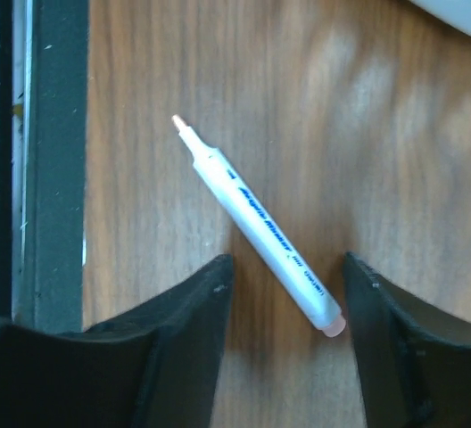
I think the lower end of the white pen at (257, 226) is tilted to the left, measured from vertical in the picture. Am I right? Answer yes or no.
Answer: No.
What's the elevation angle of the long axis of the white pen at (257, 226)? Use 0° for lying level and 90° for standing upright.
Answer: 1 degree.
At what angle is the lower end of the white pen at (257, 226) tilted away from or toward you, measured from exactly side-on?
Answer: Toward by 1 degree.
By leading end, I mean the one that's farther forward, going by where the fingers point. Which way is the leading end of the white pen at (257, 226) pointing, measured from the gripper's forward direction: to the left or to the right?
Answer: Left.
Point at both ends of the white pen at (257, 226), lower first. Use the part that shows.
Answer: (338, 334) and (174, 116)
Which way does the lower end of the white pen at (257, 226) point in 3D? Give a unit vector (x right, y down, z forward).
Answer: [0.60, 0.80, -0.08]
